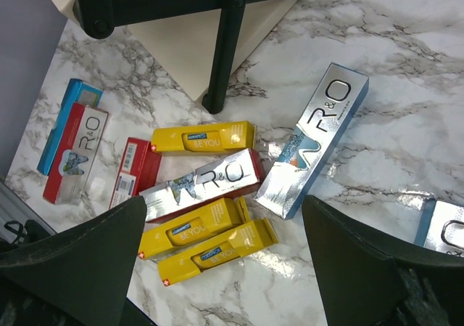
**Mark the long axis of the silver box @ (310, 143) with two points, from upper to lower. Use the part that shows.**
(354, 70) and (269, 209)

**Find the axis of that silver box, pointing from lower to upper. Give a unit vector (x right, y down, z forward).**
x=0.51, y=-0.86, z=-0.09

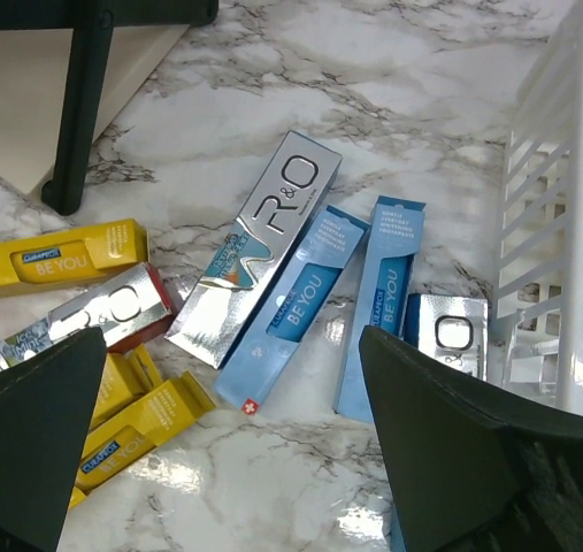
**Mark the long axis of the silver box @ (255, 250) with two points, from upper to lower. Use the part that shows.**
(322, 144) and (190, 353)

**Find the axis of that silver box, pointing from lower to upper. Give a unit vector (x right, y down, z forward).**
x=0.51, y=-0.84, z=0.17

